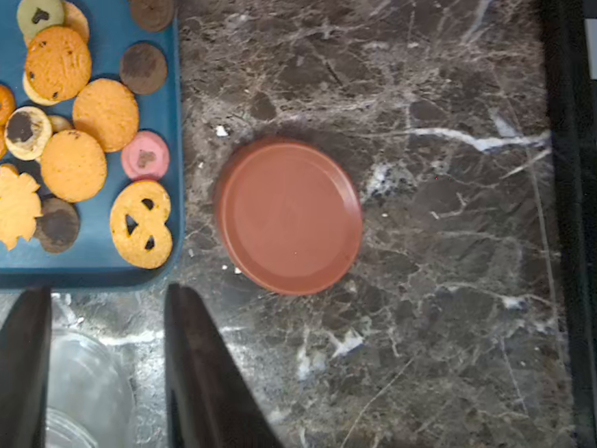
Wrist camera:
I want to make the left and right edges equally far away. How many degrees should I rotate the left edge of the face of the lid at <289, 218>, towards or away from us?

Turn it 15° away from us.

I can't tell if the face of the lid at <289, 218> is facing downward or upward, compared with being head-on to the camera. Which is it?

Down.

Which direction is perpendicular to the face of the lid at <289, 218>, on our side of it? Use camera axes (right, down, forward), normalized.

(0.27, 0.16, -0.95)

